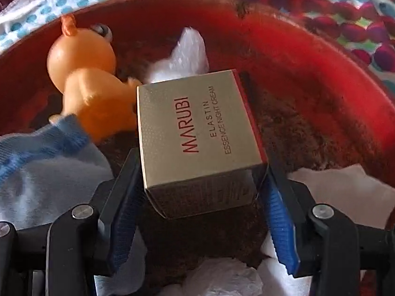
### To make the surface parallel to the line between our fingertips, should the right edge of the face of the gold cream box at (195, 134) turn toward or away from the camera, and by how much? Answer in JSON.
{"turn": "away", "degrees": 3}

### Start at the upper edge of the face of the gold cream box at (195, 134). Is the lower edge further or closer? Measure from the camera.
Closer.

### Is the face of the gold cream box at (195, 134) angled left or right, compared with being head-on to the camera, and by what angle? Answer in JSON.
{"direction": "left", "degrees": 4}

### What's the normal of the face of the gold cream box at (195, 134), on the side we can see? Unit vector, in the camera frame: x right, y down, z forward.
(-0.06, -0.44, -0.90)

